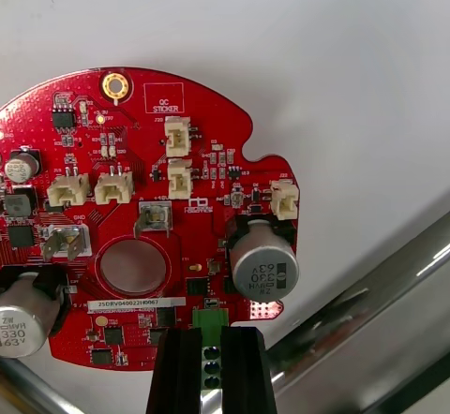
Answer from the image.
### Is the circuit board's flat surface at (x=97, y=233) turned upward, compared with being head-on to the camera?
No.

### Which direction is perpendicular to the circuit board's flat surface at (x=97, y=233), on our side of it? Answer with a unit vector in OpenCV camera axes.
x=0.16, y=0.39, z=-0.91

